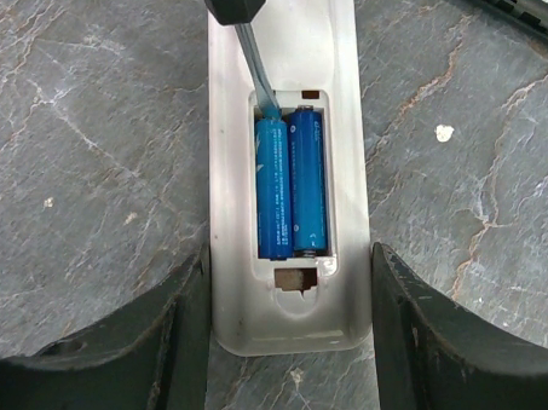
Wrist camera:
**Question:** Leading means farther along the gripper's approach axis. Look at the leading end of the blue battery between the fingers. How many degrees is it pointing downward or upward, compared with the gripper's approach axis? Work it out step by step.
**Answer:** Ends: upper (305, 106); lower (310, 254)
Axis, lower to upper (right, down, forward): x=-0.03, y=-0.99, z=0.14
Fingers: x=0.03, y=-0.77, z=0.64
Result: Upward by 31°.

